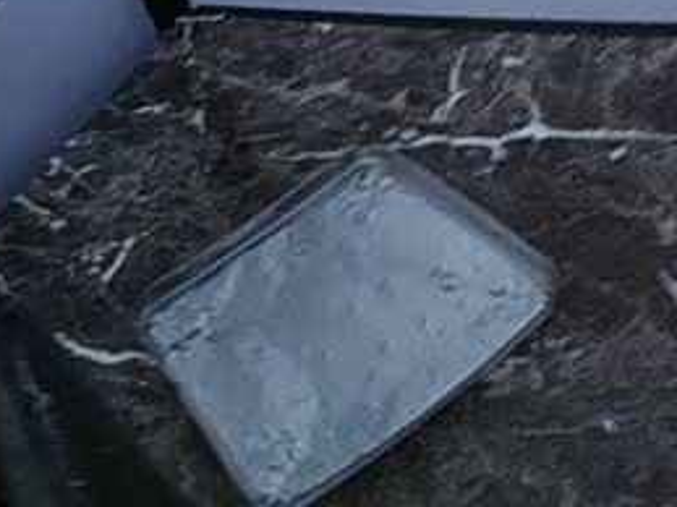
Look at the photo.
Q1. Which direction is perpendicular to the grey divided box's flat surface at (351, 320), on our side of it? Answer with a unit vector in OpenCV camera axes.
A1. [-0.23, -0.64, -0.74]

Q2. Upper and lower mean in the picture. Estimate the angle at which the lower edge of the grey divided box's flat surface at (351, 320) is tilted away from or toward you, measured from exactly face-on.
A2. Toward me by 37°

